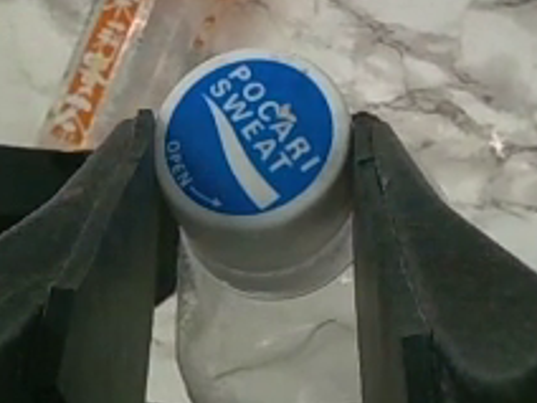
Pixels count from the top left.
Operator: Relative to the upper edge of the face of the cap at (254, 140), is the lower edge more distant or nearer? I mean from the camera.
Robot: nearer
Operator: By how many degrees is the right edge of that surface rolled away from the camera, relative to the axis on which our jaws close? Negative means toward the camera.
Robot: -4
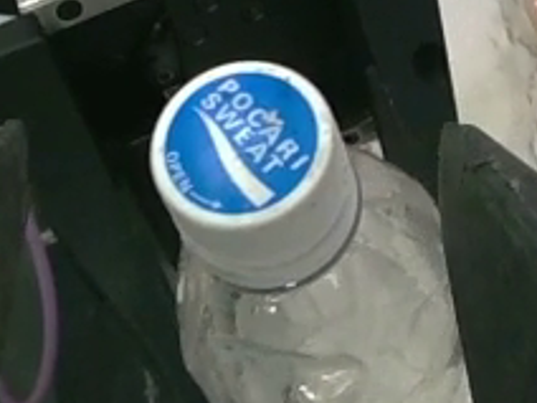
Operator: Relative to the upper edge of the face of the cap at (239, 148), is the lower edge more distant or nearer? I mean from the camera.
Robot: nearer
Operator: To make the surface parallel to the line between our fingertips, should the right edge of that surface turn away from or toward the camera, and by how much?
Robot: turn it 11° away from the camera
